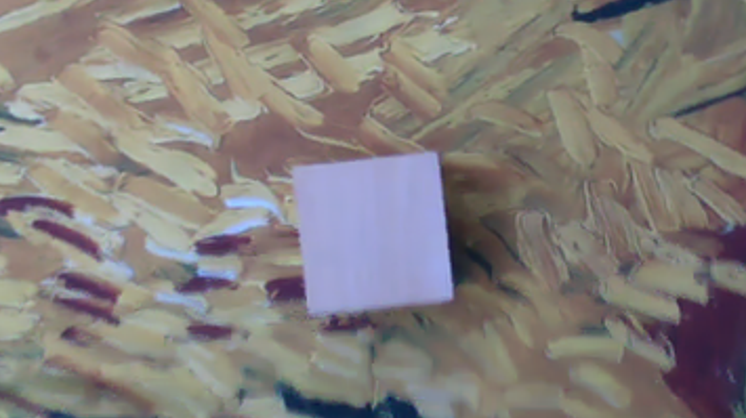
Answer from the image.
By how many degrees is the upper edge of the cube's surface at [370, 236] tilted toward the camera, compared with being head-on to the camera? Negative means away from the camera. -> 4
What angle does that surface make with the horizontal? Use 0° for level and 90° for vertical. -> 1 deg
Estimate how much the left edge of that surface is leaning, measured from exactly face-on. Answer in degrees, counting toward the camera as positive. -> -2
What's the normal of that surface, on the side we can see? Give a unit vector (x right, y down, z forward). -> (-0.03, 0.05, -1.00)
